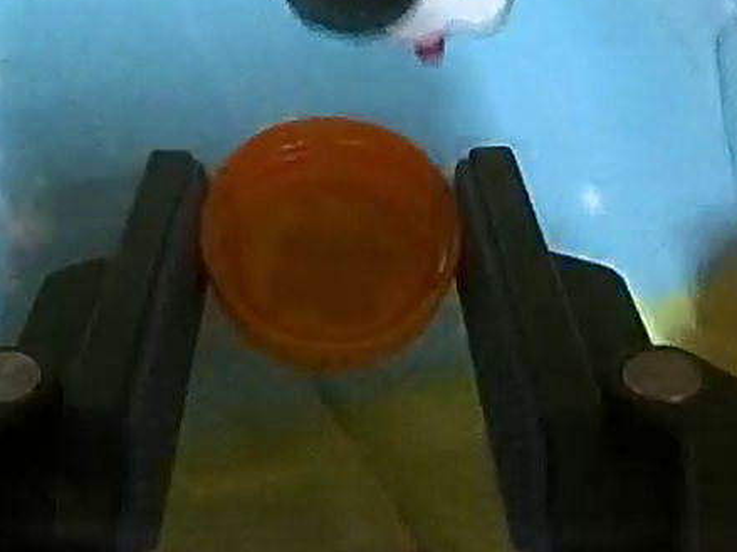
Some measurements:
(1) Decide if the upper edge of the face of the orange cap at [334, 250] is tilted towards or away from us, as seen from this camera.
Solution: away
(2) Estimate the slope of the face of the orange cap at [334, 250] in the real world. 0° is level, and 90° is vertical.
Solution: 12°
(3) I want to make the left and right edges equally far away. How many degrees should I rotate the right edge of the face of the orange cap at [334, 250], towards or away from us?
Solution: turn it towards us by 6°
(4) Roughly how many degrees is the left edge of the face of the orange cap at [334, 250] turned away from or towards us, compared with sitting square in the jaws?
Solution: towards by 5°
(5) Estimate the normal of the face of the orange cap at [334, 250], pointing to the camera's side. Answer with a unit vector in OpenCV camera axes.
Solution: x=0.13, y=-0.22, z=-0.97
